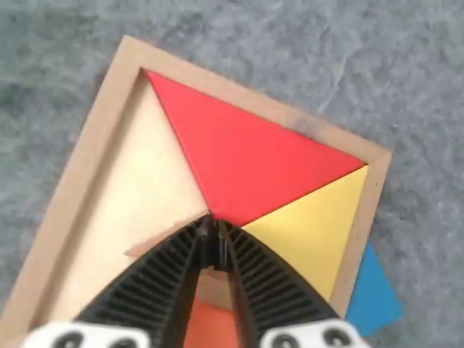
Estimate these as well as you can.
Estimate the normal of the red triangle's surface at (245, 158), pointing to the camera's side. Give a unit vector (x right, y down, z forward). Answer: x=0.19, y=-0.10, z=-0.98
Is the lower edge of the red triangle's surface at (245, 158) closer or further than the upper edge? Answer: Closer.
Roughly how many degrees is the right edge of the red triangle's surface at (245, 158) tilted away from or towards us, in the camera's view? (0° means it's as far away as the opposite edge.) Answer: Away by 13°.
